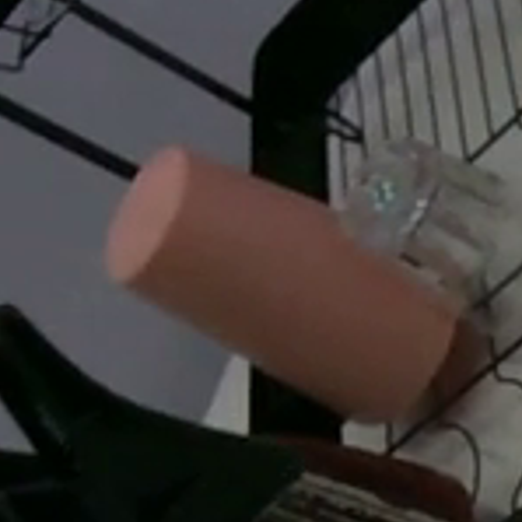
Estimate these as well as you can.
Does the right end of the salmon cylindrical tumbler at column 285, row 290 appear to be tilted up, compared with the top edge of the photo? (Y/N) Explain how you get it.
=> Ends: right column 434, row 381; left column 125, row 193
Result: N
